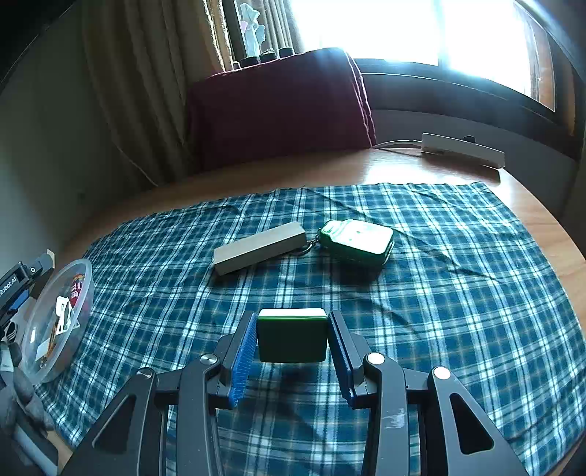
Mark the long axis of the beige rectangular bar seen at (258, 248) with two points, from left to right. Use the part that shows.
(213, 266) and (304, 230)
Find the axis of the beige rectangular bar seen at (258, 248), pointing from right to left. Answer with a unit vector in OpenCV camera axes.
x=-0.91, y=0.35, z=-0.23
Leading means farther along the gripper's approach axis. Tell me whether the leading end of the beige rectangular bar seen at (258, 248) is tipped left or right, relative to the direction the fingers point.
right
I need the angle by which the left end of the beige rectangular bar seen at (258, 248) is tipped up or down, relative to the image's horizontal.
down by 22°
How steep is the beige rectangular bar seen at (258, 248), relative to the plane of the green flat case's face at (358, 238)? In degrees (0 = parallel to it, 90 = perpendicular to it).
3°
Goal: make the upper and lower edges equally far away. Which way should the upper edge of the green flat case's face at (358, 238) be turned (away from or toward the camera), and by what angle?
turn it toward the camera by 50°
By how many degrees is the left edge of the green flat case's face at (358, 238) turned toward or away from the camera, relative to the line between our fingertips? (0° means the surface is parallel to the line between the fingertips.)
away by 11°
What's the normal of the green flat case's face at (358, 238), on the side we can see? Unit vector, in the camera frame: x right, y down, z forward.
x=-0.19, y=-0.77, z=-0.62
